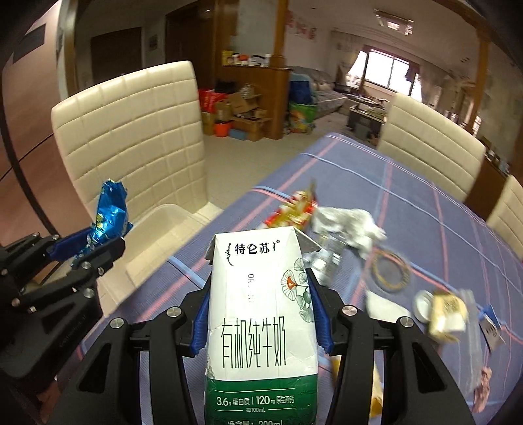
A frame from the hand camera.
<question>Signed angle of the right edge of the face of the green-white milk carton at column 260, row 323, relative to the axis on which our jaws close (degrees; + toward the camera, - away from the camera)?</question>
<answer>-1</answer>
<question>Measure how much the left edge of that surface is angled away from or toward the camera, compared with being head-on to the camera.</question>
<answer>toward by 1°</answer>
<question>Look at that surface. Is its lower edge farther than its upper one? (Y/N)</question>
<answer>N</answer>
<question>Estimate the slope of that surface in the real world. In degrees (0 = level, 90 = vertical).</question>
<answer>6°</answer>
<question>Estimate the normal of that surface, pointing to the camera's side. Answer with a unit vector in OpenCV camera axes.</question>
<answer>x=0.02, y=-0.65, z=-0.76</answer>
